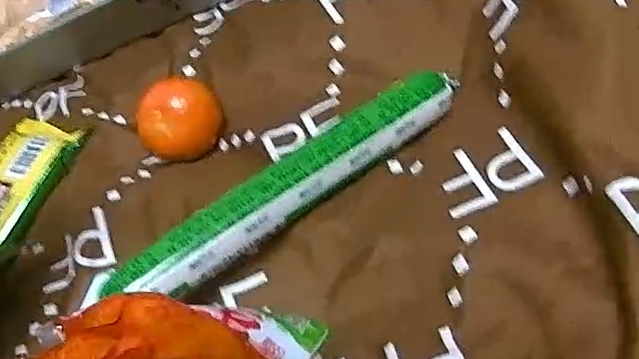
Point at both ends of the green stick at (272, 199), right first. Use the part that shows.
(453, 78) and (89, 320)
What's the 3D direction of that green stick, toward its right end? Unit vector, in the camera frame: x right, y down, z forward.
x=0.81, y=-0.54, z=0.20
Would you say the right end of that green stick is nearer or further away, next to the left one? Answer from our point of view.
Further away.
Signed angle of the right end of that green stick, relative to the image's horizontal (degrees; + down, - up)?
-34
